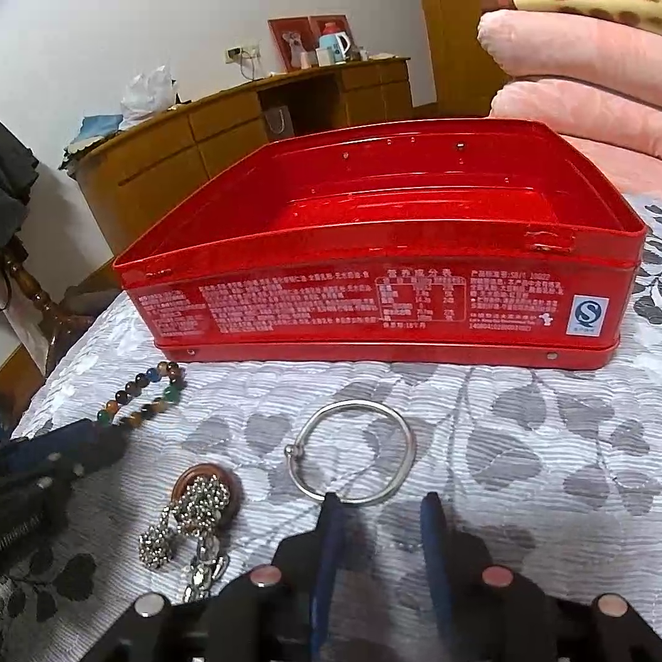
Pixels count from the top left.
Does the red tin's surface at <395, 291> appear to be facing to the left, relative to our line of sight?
yes
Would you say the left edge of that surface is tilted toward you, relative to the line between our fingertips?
no
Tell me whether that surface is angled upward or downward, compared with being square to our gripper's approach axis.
down
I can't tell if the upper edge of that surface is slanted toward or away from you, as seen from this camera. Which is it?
toward
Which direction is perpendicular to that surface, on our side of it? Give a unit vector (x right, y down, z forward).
x=-0.25, y=0.65, z=-0.72
